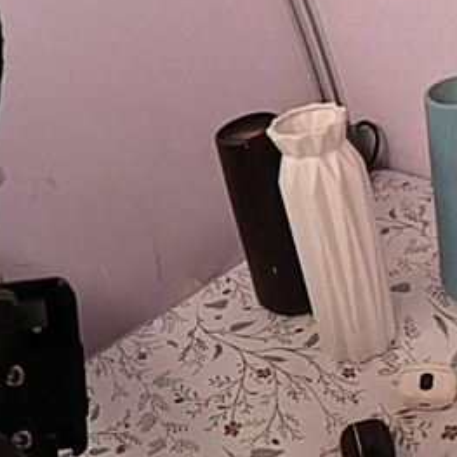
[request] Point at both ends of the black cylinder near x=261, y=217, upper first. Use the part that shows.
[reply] x=234, y=118 and x=283, y=318
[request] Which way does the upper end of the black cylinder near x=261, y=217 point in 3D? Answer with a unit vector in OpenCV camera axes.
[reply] x=-0.24, y=-0.86, z=-0.45
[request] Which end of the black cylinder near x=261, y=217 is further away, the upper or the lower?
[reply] The lower end.
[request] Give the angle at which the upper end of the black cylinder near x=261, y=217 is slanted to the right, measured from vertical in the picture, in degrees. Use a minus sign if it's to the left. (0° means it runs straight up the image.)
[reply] -14
